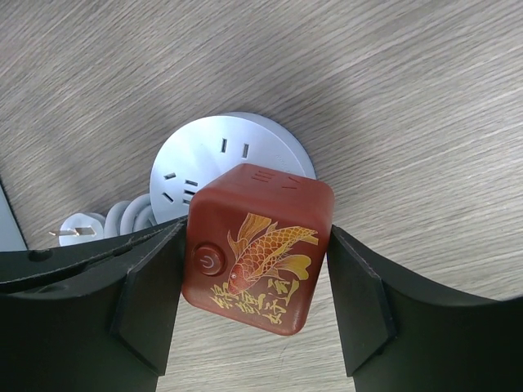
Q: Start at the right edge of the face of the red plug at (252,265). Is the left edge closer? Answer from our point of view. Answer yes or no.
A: No.
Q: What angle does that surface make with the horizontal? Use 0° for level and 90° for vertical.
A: 3°.
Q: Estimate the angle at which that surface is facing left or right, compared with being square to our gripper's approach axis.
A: 16° left.
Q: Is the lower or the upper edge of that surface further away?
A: Lower.
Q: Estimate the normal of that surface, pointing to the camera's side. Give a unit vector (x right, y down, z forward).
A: x=-0.24, y=0.27, z=-0.93
